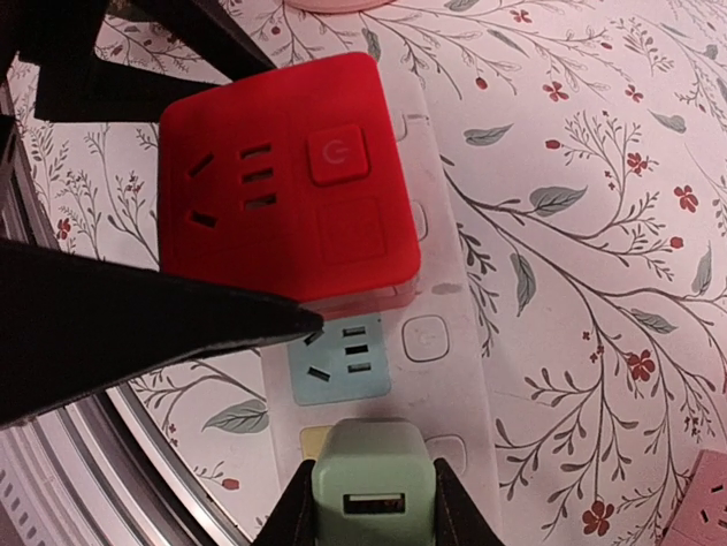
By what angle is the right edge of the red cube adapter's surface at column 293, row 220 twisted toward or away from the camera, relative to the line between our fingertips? toward by 4°
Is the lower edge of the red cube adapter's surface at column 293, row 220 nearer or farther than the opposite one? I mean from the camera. nearer
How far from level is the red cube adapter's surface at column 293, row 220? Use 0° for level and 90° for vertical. 4°
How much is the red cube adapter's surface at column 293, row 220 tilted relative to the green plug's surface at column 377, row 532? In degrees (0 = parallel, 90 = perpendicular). 3°
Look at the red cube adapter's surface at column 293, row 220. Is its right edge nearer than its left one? yes
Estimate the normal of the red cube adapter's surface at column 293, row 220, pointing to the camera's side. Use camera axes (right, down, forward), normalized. [-0.09, -0.16, -0.98]
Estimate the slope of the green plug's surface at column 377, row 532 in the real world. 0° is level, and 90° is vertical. 5°
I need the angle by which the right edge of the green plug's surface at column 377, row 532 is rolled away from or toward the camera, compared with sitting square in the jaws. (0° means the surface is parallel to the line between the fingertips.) toward by 1°
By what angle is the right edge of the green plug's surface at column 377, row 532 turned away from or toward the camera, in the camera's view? 0°
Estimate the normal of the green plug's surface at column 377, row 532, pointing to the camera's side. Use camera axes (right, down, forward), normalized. [-0.03, -0.18, -0.98]
